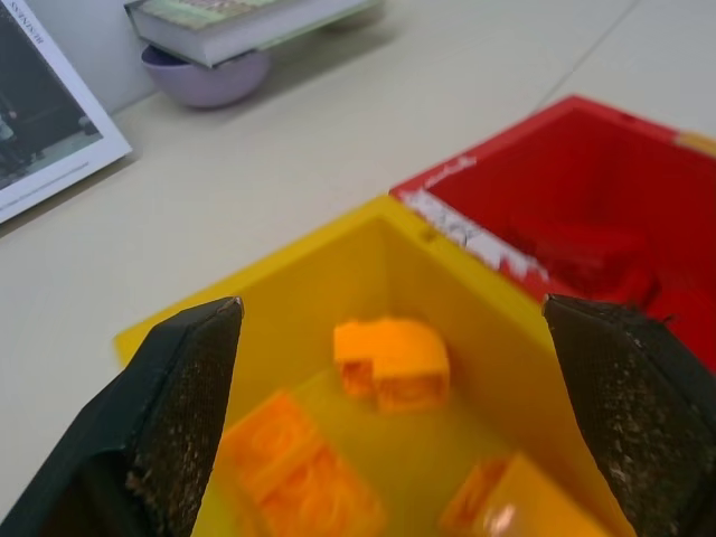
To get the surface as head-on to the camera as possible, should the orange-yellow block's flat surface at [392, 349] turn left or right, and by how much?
turn it 6 degrees right
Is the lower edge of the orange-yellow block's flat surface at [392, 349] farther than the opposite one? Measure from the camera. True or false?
false
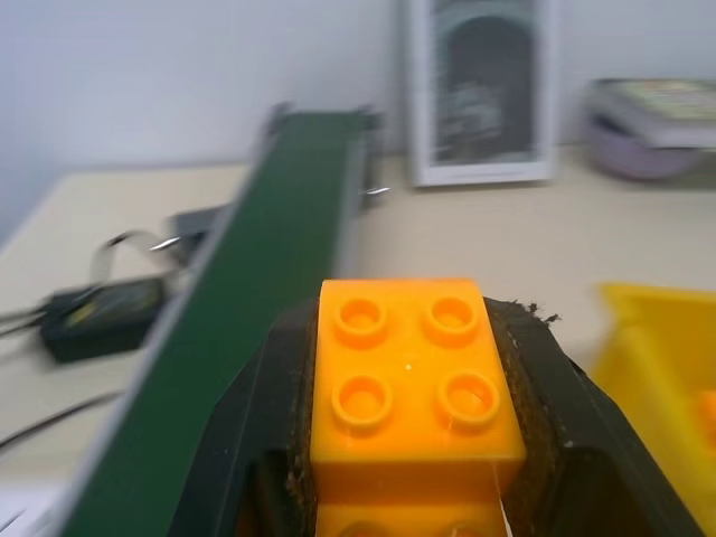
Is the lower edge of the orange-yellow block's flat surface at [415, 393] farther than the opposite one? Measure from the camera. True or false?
false
